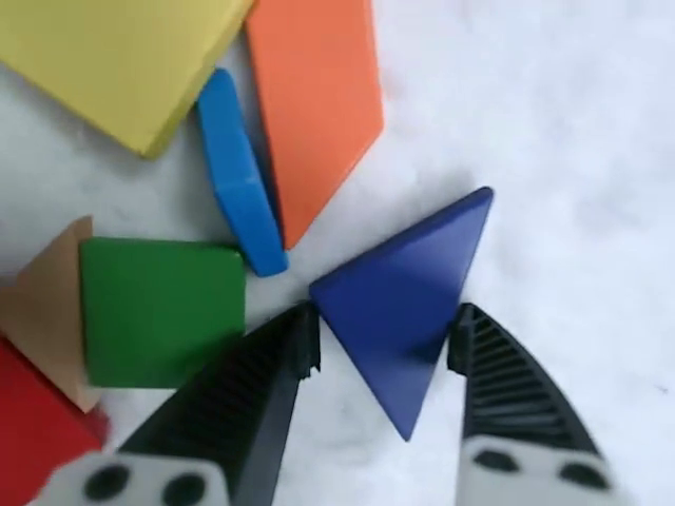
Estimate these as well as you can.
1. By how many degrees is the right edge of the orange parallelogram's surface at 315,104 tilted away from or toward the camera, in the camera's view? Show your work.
Normal (right, down, forward): x=0.07, y=0.26, z=-0.96
Result: 1° away
